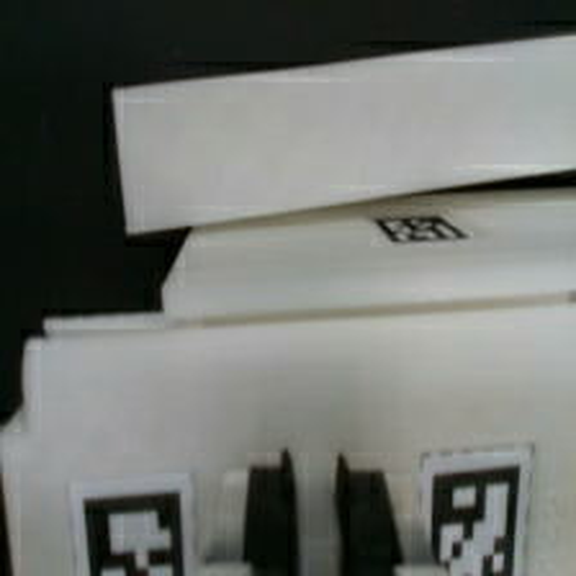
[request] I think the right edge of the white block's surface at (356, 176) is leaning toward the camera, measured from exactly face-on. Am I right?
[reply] No
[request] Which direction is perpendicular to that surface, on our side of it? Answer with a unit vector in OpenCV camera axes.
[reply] [0.09, 0.23, -0.97]
